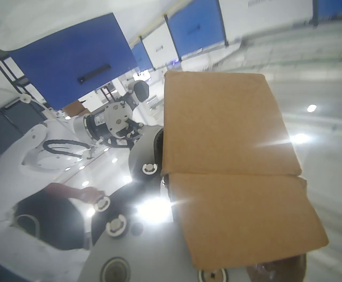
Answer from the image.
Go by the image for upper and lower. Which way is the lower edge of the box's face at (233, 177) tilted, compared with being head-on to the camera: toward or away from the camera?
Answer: toward
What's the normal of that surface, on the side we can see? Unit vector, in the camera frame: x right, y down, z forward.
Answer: [0.04, -0.44, -0.90]
